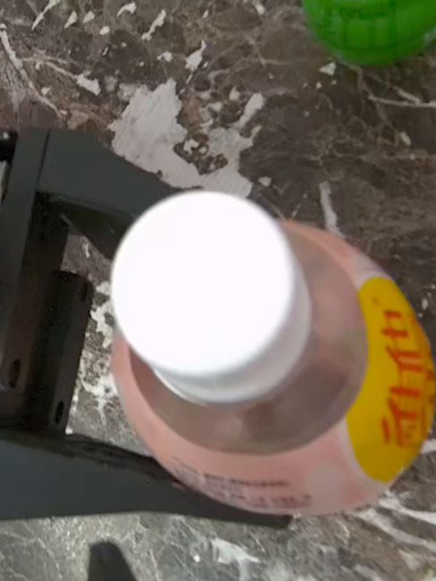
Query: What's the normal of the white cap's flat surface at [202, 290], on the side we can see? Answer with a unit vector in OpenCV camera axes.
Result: (-0.03, -0.12, -0.99)
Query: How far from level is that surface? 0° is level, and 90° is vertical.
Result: 13°.
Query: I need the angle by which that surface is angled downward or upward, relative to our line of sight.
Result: 7° up.
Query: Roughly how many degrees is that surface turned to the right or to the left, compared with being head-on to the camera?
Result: 3° left.
